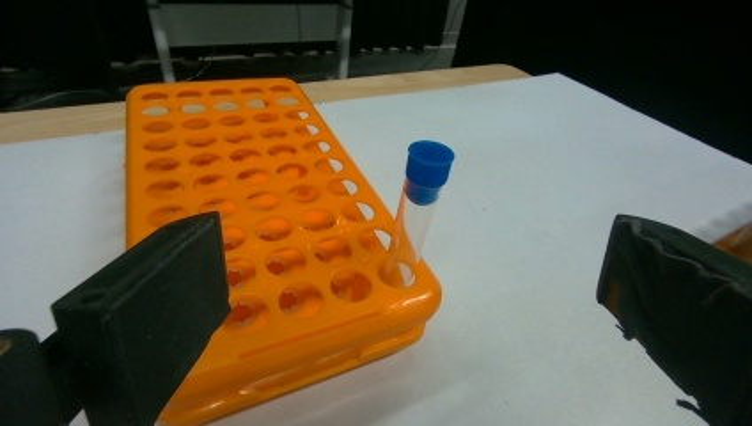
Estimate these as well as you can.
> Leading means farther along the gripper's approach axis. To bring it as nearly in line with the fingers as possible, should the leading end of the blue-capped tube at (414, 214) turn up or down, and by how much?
turn it 63° up
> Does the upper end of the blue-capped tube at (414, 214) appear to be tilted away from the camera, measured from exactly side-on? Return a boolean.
false
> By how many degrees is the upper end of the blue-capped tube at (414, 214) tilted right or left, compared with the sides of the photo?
15° right
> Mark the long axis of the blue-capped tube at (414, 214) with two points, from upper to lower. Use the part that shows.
(434, 141) and (395, 286)
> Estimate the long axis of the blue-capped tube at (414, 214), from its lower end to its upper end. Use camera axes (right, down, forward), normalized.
x=0.12, y=-0.71, z=-0.70
